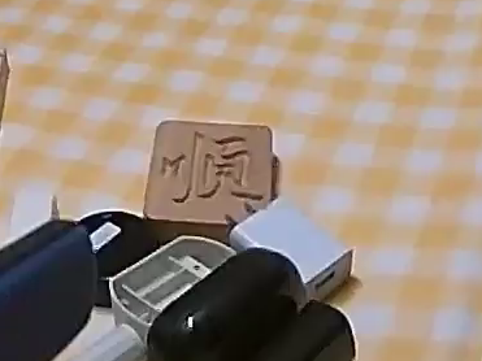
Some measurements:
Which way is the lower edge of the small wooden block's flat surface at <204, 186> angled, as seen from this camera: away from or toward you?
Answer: toward
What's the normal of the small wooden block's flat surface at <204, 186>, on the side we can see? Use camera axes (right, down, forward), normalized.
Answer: (-0.01, -0.73, -0.68)
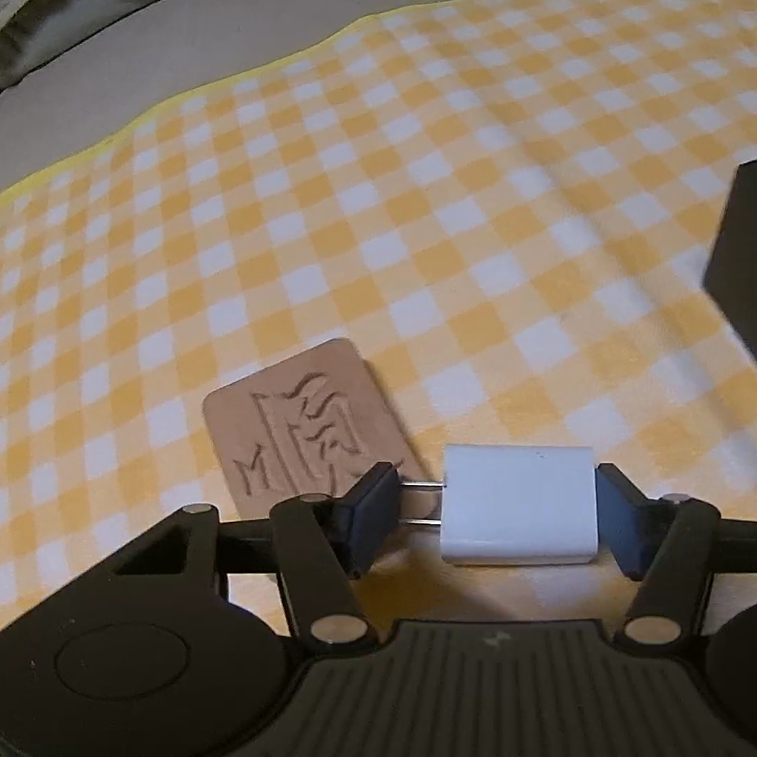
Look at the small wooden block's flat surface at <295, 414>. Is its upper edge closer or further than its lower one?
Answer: further
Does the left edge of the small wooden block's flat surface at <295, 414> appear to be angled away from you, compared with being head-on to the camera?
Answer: yes
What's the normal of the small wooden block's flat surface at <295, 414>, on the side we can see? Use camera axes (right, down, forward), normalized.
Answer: (-0.10, -0.48, -0.87)
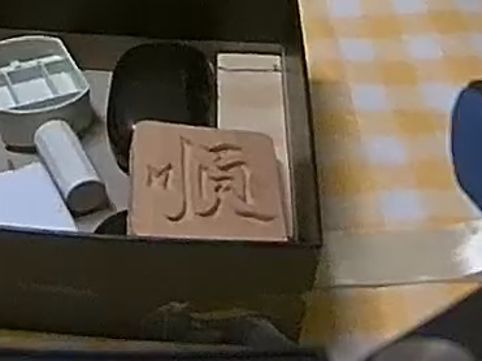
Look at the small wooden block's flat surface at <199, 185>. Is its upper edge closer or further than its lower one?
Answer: further
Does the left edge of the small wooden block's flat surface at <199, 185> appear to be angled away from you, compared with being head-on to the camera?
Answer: no
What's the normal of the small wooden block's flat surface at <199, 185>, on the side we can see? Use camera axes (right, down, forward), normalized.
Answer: (0.20, -0.72, -0.67)
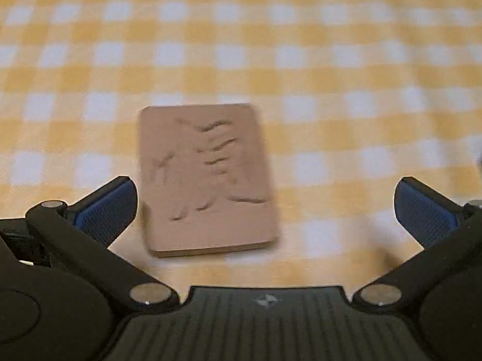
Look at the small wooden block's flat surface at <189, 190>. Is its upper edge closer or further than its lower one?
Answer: further
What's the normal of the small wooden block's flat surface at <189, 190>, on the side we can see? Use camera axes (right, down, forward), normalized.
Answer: (0.18, -0.36, -0.91)
